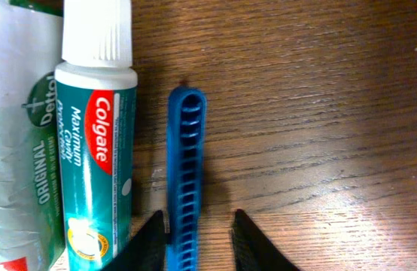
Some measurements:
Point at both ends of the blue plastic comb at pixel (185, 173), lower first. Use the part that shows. (182, 270) and (188, 86)
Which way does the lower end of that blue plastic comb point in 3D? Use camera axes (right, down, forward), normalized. (-0.06, 0.94, 0.33)
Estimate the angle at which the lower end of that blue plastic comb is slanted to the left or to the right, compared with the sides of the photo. 2 degrees left
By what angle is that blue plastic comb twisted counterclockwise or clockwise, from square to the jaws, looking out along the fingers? 2 degrees CW
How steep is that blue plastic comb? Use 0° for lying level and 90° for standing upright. 1 degree
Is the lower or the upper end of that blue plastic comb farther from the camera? lower
